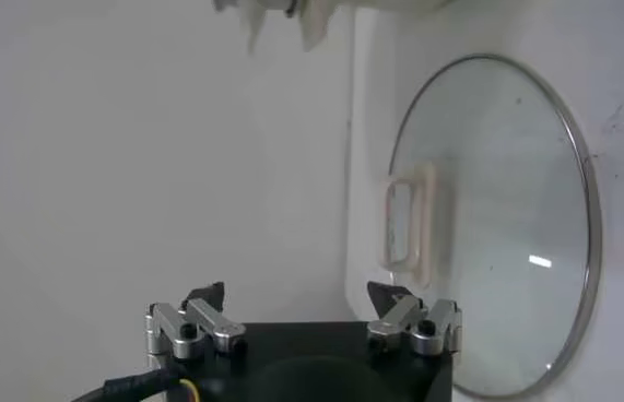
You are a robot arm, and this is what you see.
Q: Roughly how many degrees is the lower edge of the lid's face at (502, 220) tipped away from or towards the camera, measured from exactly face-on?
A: away by 3 degrees
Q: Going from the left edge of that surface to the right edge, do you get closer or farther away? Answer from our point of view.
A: closer
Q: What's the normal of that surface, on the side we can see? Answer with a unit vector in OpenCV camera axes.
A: [-0.98, 0.01, -0.20]
